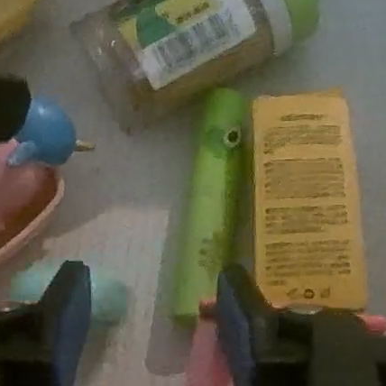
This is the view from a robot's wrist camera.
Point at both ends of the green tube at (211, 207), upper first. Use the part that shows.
(229, 88) and (192, 324)
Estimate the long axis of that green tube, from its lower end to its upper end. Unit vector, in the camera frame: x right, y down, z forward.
(0.15, -0.92, 0.36)
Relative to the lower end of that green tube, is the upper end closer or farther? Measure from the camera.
Farther.
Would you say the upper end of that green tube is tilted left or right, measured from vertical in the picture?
Right.
